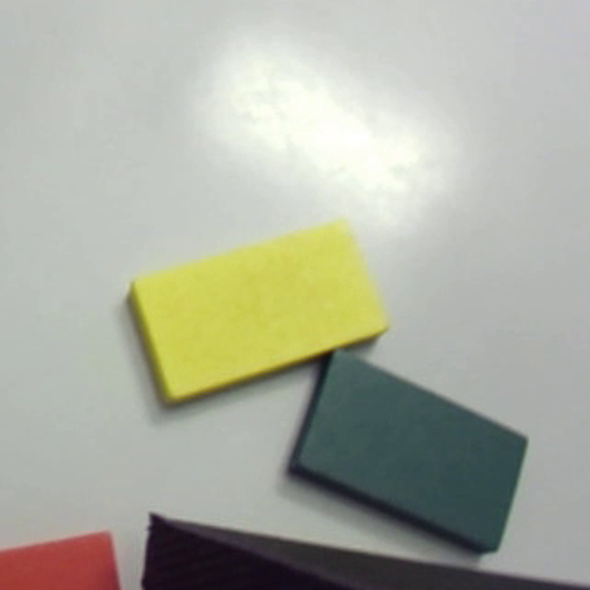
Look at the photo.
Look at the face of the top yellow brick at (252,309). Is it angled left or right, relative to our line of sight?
Right.

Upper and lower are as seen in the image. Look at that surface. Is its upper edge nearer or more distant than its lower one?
More distant.

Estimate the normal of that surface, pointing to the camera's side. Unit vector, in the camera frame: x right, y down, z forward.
[0.29, -0.32, -0.90]

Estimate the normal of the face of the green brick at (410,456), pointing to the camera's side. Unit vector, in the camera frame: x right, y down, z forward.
[0.30, -0.34, -0.89]

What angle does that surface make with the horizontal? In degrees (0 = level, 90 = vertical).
1 deg.

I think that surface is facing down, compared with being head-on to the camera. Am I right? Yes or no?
No.

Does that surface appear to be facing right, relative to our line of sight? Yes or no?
Yes.

